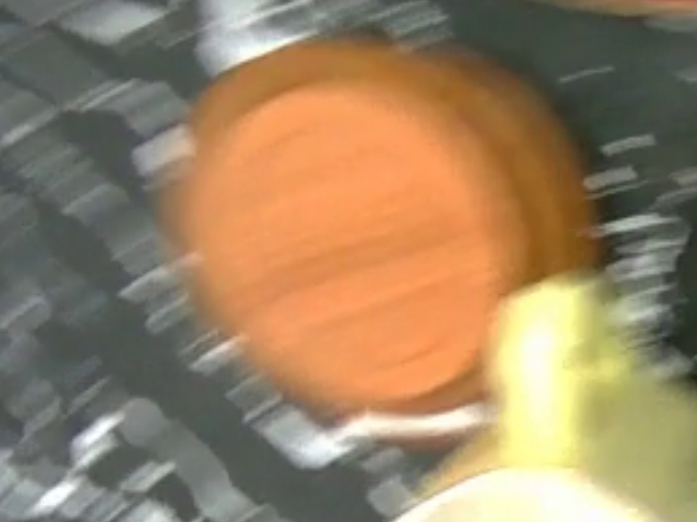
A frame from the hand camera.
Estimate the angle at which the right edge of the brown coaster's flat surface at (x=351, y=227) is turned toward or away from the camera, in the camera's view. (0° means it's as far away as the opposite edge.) 26° toward.
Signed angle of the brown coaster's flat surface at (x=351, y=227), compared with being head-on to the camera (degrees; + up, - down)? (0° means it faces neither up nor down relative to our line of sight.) -16
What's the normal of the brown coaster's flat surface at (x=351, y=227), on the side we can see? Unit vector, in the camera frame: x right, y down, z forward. (-0.43, 0.28, -0.86)
